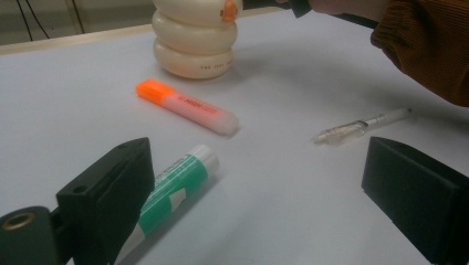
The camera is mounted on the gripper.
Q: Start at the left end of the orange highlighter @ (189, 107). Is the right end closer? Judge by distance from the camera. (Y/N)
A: Y
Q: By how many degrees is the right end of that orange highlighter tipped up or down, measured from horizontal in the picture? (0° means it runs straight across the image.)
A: down by 24°
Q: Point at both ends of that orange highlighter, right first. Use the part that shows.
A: (237, 128) and (137, 84)
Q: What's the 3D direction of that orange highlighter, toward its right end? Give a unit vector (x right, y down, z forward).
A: (0.85, 0.38, -0.35)
